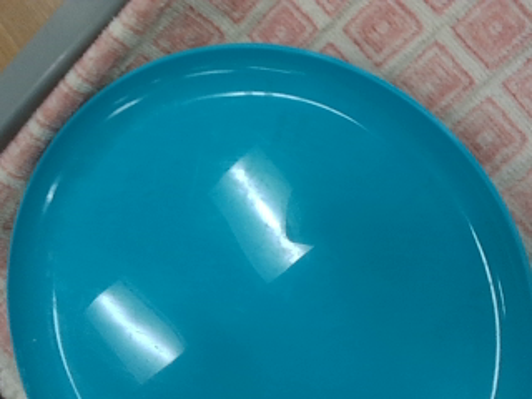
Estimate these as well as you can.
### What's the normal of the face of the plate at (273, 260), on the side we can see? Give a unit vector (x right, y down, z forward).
x=-0.33, y=0.05, z=-0.94

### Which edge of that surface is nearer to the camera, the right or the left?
right

